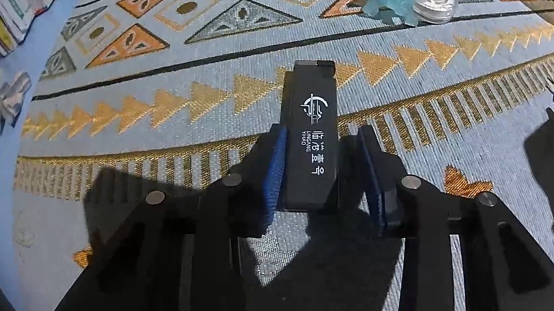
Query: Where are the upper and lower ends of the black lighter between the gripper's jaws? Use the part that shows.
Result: x=311, y=60 and x=312, y=211
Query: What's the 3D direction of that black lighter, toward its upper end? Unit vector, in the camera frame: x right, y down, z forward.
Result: (0.06, -0.95, 0.31)
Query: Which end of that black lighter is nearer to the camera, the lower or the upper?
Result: The lower end
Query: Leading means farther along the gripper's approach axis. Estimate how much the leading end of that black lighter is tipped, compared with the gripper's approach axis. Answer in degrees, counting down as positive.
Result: -37
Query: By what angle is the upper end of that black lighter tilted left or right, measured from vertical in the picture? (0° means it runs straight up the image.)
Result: 0°
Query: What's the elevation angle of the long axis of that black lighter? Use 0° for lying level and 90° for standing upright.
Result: 1°
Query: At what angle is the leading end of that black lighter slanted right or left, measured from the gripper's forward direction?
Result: Left by 1°
